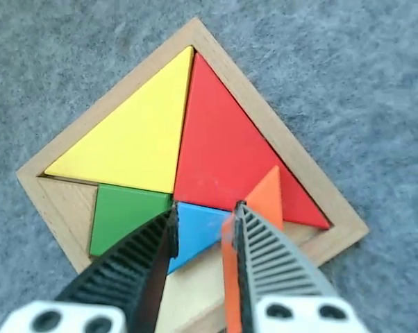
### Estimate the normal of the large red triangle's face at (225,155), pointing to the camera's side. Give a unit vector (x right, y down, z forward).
[-0.17, 0.00, -0.99]

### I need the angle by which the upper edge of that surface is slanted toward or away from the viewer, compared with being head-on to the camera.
away by 2 deg

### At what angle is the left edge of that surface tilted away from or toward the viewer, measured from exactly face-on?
away by 7 deg

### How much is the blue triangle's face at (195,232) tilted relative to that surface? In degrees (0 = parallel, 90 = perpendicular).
2 deg

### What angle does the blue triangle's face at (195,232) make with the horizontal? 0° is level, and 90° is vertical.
2 deg

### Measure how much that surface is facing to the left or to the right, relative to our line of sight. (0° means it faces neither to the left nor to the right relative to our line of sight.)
left by 11 deg

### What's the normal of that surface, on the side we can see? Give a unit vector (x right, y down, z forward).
[-0.14, 0.02, -0.99]

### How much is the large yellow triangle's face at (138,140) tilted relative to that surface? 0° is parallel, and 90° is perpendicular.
2 deg

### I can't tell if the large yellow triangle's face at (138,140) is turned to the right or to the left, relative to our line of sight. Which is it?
left

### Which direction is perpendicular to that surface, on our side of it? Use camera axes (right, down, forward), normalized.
[-0.17, 0.01, -0.98]

